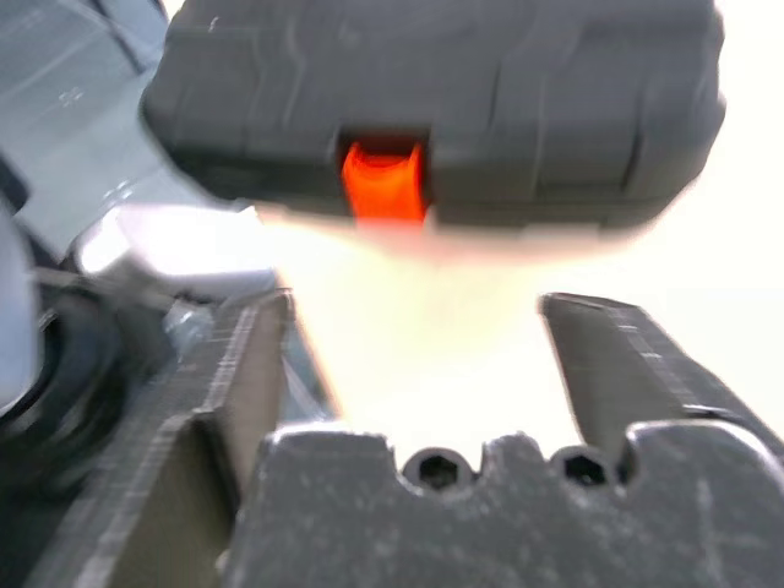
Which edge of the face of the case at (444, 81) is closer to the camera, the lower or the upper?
the lower edge
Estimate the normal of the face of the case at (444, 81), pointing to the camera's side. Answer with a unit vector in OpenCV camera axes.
(-0.18, -0.36, -0.92)
